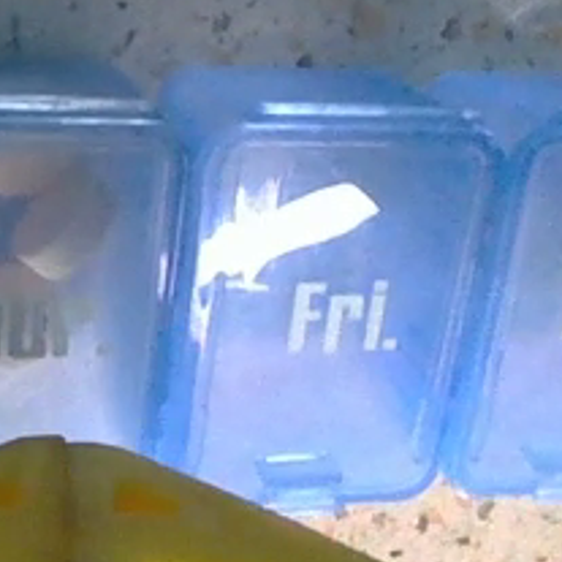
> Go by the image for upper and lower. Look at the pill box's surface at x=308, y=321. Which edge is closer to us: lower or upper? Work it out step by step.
Normal (right, down, forward): x=0.32, y=0.45, z=-0.83
Result: Upper.
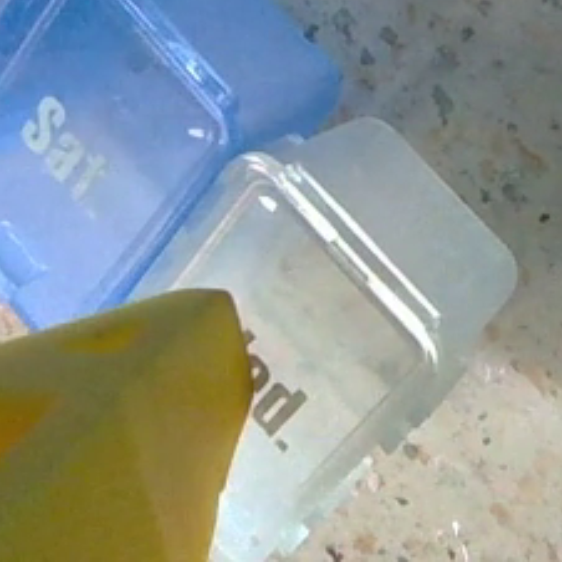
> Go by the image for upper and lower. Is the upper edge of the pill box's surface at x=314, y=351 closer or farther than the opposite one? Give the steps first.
Normal (right, down, forward): x=-0.41, y=0.36, z=-0.84
Result: Closer.
